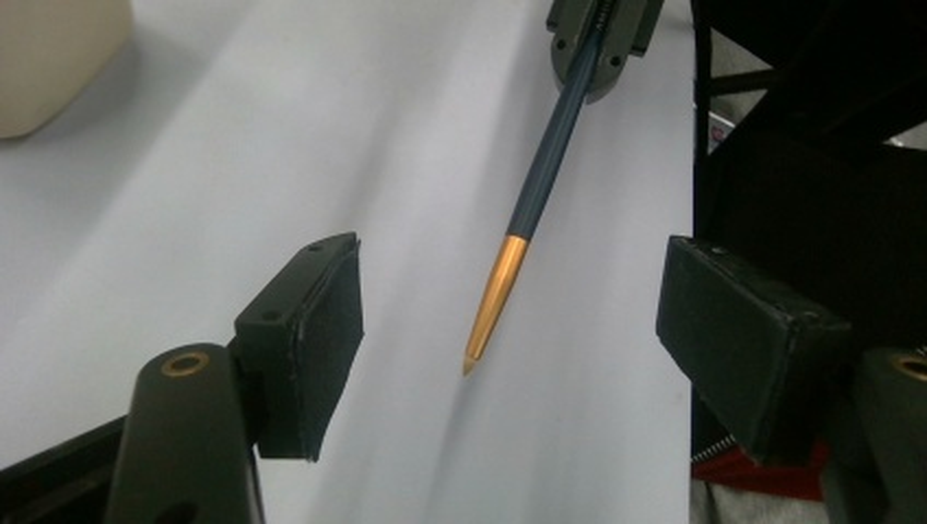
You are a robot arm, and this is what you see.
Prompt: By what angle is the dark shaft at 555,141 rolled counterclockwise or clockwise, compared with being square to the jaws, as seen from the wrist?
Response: 24 degrees CW

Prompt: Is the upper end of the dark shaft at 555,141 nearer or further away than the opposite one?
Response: further away

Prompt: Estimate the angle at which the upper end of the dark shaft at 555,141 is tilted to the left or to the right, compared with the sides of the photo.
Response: 21 degrees right

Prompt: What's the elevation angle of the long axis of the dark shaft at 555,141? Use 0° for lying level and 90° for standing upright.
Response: 17 degrees

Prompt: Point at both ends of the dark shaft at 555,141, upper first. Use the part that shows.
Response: 598,31 and 517,238

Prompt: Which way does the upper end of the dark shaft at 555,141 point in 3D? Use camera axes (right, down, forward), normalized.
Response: (0.37, -0.91, 0.16)

